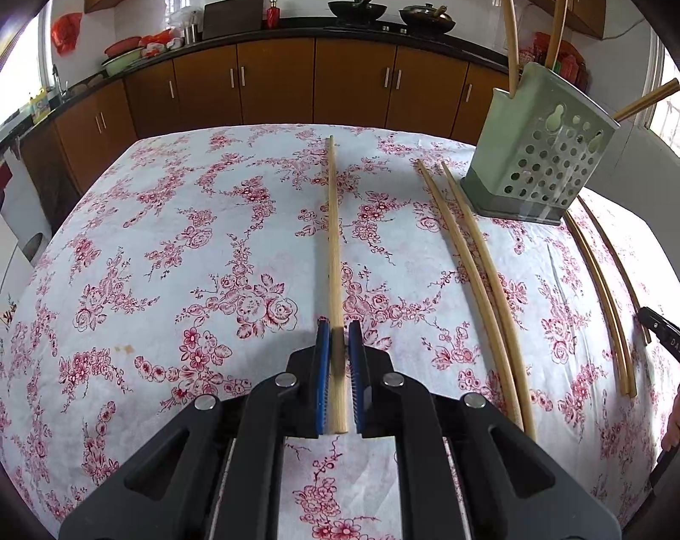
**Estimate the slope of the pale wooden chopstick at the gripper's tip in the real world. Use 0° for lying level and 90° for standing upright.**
0°

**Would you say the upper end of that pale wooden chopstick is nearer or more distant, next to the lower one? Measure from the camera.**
More distant

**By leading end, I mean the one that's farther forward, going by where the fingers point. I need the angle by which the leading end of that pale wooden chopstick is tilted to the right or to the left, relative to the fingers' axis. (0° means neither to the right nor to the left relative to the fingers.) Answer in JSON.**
{"direction": "left", "degrees": 2}

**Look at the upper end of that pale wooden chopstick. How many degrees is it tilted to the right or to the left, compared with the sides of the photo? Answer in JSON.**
{"direction": "left", "degrees": 2}

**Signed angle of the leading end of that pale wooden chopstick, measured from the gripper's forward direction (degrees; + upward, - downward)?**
36

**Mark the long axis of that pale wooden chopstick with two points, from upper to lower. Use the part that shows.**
x=331, y=135 and x=340, y=433

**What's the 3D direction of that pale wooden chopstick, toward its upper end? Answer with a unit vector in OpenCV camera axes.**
x=-0.03, y=-0.80, z=0.60

